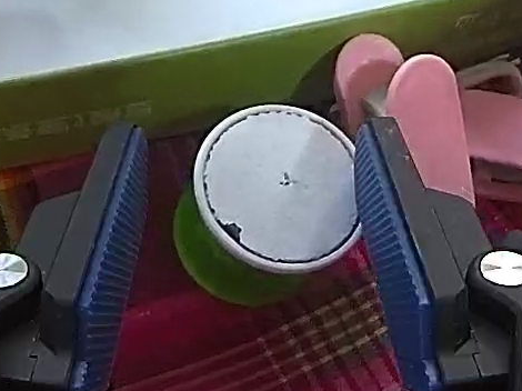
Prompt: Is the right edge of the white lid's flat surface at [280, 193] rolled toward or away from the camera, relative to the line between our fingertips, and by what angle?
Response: Away from the camera by 5°

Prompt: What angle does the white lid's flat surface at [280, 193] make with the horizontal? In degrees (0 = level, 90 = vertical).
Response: 3°

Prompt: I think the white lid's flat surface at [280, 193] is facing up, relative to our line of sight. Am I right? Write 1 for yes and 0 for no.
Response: 1

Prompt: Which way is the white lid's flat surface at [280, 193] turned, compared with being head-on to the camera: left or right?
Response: Right

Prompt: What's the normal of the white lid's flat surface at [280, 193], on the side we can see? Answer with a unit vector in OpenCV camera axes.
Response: [0.12, -0.33, -0.94]

